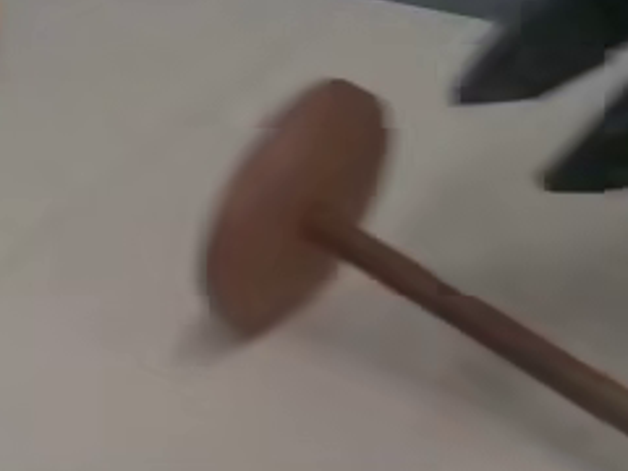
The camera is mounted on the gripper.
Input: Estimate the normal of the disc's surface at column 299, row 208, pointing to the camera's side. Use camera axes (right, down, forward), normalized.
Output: [0.75, 0.38, -0.54]
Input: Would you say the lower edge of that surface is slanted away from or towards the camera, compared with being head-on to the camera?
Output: away
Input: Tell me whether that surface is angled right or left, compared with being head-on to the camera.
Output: right
